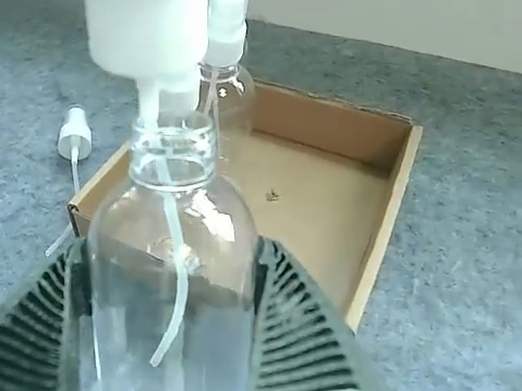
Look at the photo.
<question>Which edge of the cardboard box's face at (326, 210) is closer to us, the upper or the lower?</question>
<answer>the lower edge</answer>
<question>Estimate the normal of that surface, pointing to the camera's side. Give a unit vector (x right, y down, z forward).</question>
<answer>x=0.07, y=-0.68, z=-0.73</answer>
